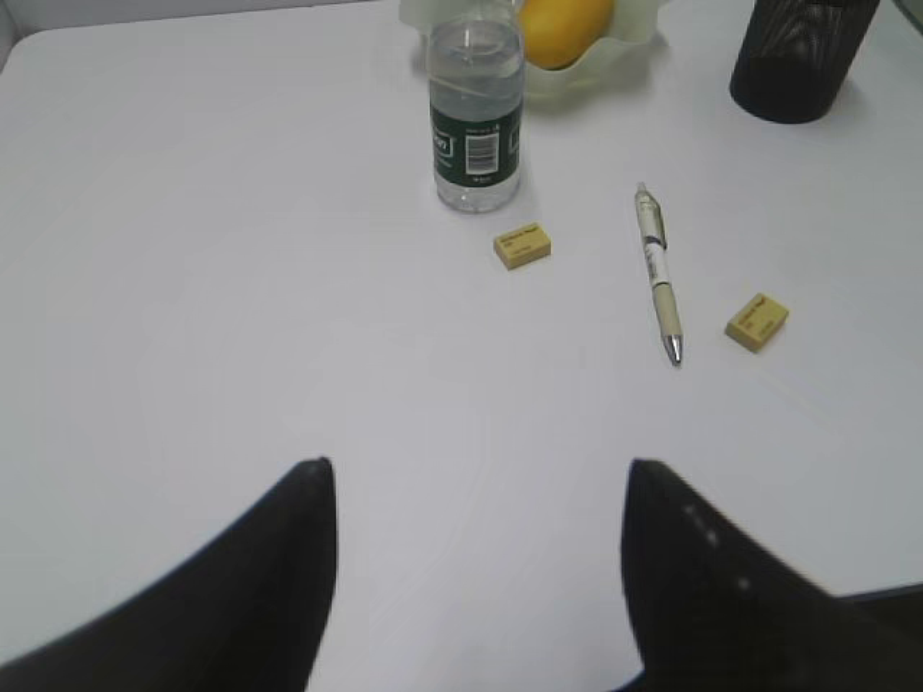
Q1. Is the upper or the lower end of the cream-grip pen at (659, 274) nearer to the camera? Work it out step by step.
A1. Ends: upper (643, 182); lower (676, 365)
Axis, lower to upper (right, down, forward): [0.03, -0.81, 0.58]
Result: The lower end.

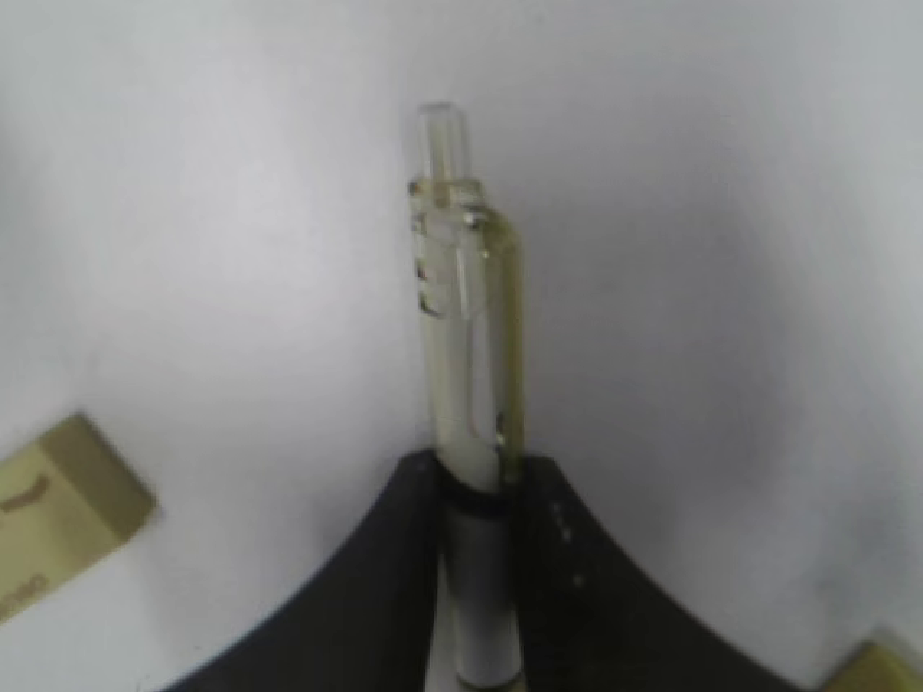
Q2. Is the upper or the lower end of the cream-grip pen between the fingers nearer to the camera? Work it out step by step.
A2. Ends: upper (450, 103); lower (492, 687)
Axis, lower to upper (right, down, forward): [-0.07, -0.96, -0.28]
Result: The upper end.

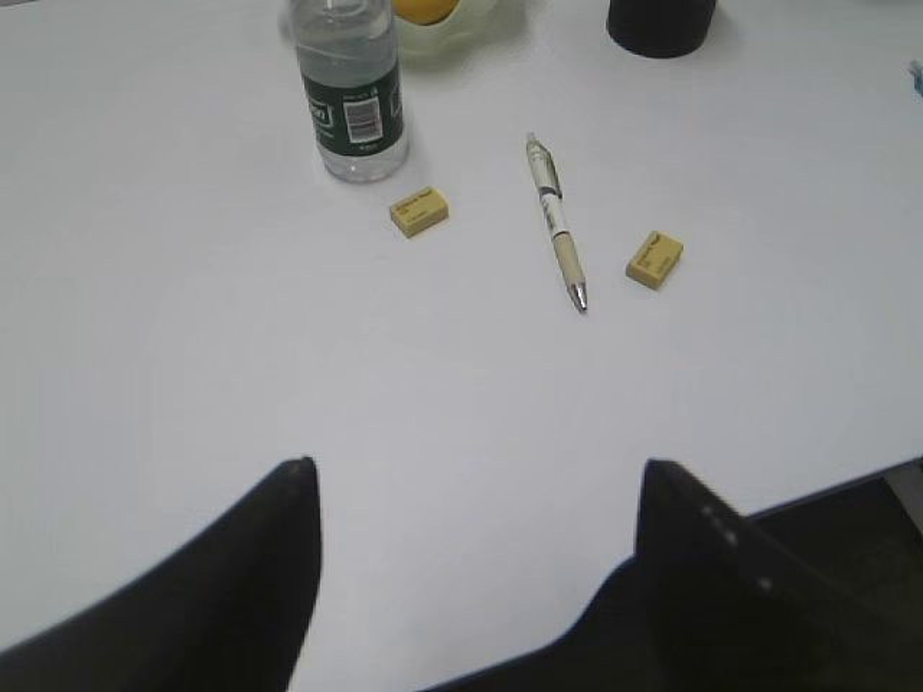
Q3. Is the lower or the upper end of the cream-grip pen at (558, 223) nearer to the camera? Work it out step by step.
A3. Ends: upper (533, 132); lower (583, 312)
Axis, lower to upper (right, down, forward): [-0.13, -0.84, 0.53]
Result: The lower end.

